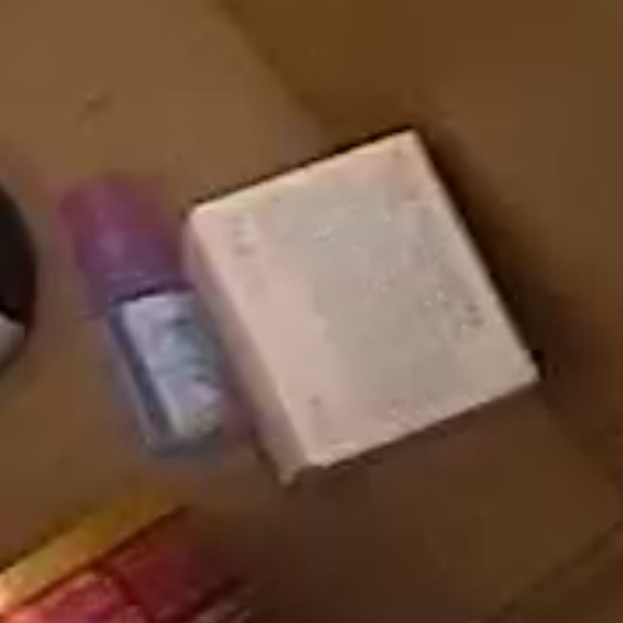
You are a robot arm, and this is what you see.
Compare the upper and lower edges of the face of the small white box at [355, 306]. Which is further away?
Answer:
upper
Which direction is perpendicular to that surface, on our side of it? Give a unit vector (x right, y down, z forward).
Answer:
[0.00, -0.16, -0.99]
